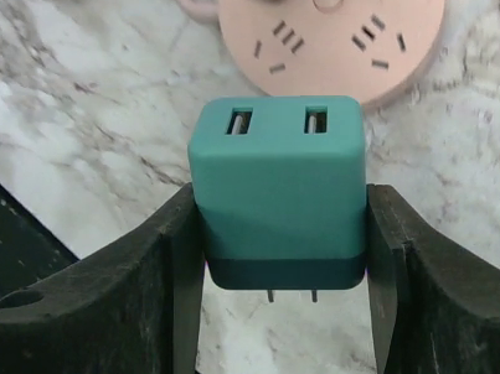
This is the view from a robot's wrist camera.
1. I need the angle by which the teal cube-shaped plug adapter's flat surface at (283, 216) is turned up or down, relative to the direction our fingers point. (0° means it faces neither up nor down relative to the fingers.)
24° up
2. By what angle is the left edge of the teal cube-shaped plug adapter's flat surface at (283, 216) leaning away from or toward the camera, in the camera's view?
3° away from the camera
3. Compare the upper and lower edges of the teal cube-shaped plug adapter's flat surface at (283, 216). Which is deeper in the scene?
The lower edge
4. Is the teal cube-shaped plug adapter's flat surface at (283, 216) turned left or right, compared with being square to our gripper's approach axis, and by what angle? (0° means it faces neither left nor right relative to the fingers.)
0°
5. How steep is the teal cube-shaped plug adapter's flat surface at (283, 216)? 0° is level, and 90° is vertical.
33°
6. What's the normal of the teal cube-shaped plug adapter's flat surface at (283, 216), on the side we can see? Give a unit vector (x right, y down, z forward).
[-0.09, 0.54, -0.83]
